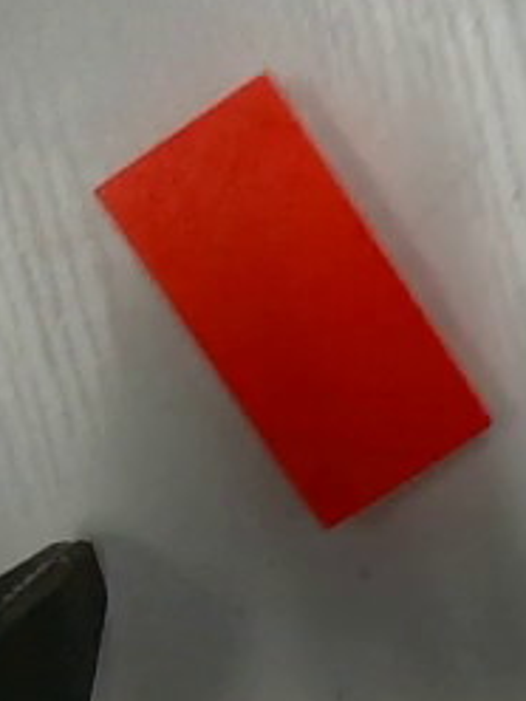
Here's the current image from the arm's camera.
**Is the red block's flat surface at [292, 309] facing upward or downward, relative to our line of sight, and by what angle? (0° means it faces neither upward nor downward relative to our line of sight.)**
6° downward

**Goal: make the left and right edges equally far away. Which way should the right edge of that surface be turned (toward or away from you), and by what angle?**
turn it 5° away from me

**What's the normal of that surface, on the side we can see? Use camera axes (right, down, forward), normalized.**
x=-0.11, y=0.13, z=-0.98

